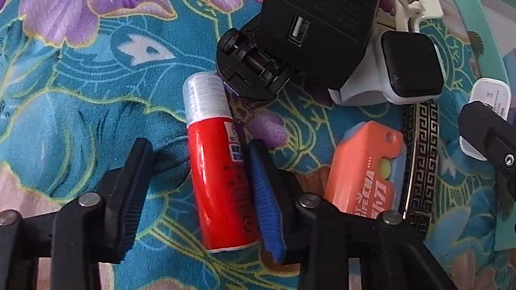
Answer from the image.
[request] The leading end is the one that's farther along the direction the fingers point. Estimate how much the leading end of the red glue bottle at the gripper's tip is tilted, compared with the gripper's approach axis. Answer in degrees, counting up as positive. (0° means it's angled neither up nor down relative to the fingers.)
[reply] 43
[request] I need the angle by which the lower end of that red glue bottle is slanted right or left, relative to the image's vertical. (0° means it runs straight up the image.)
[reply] 11 deg right.
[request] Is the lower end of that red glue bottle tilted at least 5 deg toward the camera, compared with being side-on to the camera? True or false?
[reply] True.
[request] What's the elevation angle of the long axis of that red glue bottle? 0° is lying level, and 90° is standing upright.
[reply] 6 deg.
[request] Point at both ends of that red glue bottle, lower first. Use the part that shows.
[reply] (234, 250) and (198, 72)
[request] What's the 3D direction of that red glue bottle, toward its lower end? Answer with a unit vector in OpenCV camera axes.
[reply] (0.25, 0.94, -0.25)
